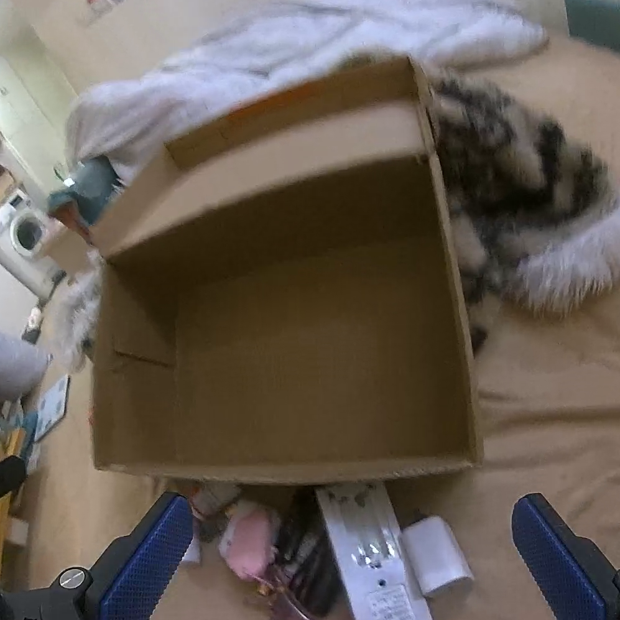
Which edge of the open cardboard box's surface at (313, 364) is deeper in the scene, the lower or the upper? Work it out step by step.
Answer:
Normal (right, down, forward): x=-0.41, y=-0.31, z=-0.86
Result: upper
